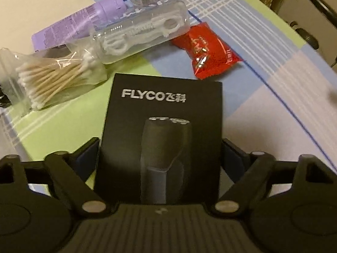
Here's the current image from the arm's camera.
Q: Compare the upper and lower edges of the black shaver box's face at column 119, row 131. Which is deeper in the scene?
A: the upper edge
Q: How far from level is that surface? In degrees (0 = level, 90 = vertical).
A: 2°
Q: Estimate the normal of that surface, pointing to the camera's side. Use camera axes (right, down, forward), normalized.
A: x=0.01, y=-0.26, z=-0.97
